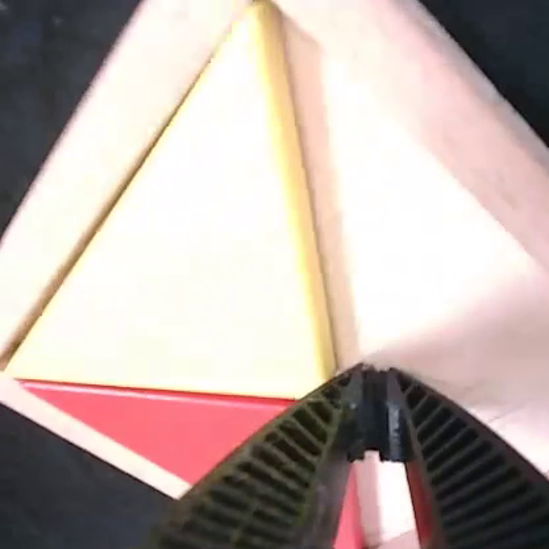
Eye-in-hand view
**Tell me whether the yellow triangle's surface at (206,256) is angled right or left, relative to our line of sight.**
Left

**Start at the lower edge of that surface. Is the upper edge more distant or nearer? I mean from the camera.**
Nearer

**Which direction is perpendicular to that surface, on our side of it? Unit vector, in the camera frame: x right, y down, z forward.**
x=-0.29, y=0.60, z=-0.75

